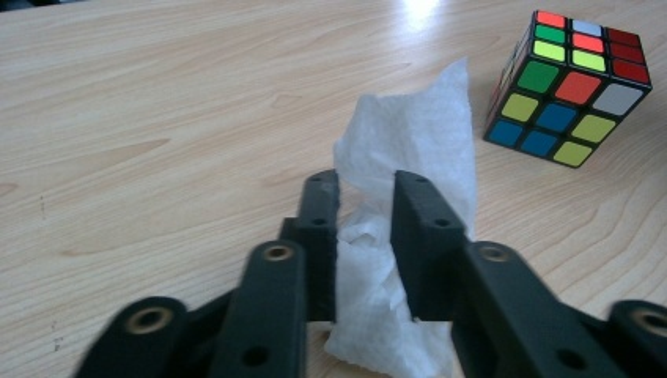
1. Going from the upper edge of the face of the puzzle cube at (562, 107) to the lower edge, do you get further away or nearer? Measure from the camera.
Further away.
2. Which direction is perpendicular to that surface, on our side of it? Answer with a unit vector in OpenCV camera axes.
x=-0.37, y=0.69, z=-0.62
